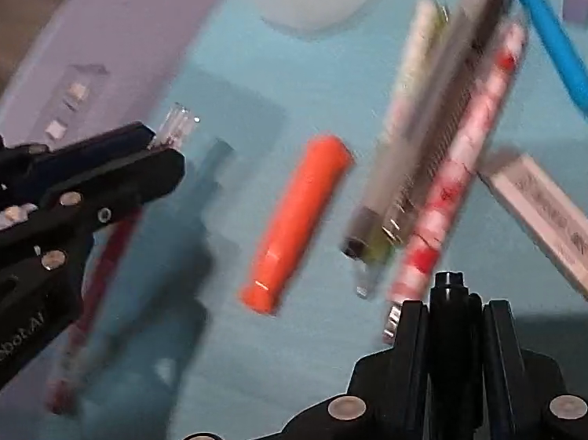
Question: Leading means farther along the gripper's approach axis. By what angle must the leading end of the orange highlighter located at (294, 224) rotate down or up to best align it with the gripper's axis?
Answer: turn it down by 53 degrees

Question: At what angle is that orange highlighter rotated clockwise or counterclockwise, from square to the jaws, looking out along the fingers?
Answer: clockwise by 23 degrees

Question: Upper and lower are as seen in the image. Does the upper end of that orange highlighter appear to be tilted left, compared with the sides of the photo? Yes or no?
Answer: no

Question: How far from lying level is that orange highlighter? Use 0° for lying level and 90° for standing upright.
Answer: 1 degree

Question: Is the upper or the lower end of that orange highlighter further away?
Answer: the upper end

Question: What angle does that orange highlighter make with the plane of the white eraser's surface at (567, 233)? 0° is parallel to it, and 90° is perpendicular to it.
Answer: 0 degrees

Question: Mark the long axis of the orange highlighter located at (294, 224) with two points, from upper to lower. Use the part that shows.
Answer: (335, 136) and (257, 312)

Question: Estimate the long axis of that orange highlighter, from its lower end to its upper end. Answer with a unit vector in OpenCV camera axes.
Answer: (0.41, -0.89, 0.17)

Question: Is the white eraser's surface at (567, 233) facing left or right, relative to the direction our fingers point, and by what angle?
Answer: left by 7 degrees

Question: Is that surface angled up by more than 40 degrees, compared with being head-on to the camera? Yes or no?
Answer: no

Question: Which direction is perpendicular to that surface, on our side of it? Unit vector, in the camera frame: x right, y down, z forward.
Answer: (-0.39, -0.35, -0.85)

